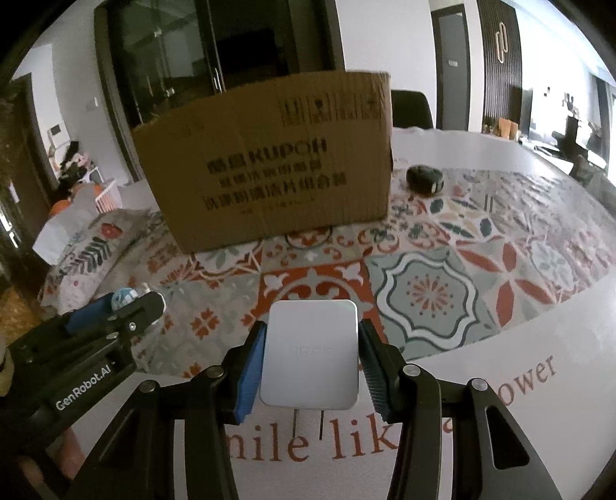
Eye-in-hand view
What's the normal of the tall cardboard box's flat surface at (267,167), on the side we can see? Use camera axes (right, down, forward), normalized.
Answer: x=0.10, y=0.65, z=-0.75
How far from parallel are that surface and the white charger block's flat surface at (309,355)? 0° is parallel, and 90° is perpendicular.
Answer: 84 degrees
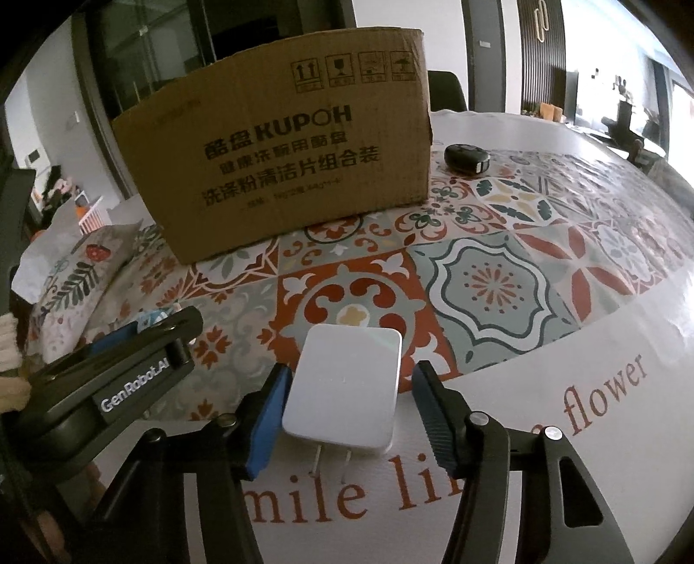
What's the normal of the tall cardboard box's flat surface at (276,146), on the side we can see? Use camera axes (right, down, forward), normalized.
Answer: x=0.19, y=0.70, z=-0.69
